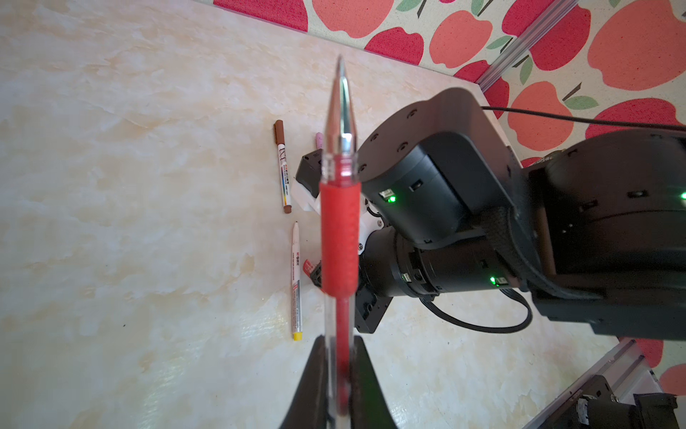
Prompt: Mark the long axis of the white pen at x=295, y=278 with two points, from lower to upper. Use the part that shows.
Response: x=296, y=340 and x=295, y=221

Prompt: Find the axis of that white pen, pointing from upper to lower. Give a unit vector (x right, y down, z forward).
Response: x=0.10, y=0.90, z=-0.42

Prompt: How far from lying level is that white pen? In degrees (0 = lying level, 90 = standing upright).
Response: 1°.

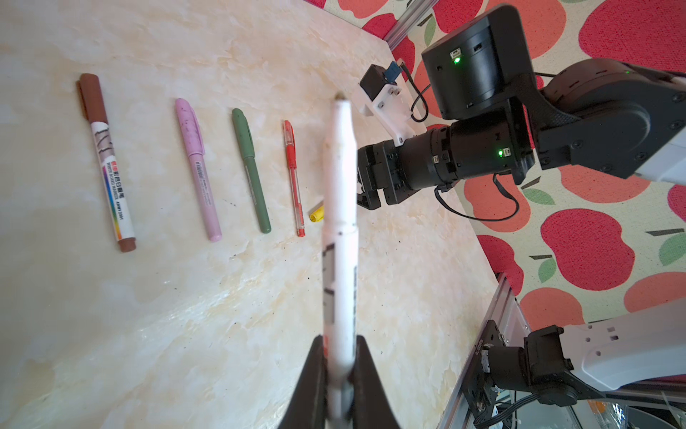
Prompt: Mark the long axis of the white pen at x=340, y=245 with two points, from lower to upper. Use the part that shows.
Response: x=335, y=427 and x=344, y=92

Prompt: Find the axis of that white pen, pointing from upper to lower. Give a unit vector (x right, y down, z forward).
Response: x=-0.03, y=0.97, z=0.26

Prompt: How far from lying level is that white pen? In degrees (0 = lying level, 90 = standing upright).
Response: 32°.

